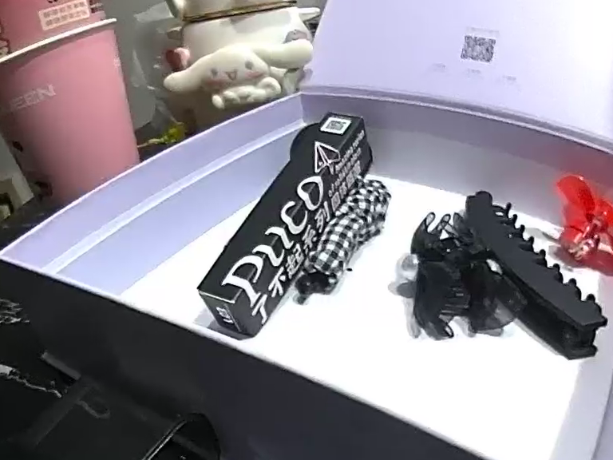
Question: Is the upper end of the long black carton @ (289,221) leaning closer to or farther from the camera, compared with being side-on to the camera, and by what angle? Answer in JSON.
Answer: {"direction": "farther", "degrees": 36}

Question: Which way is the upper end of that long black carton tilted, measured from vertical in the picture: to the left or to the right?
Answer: Right.

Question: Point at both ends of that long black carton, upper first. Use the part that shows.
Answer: (363,119) and (218,327)

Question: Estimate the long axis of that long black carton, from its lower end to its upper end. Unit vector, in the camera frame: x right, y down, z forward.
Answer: x=0.46, y=-0.70, z=0.55

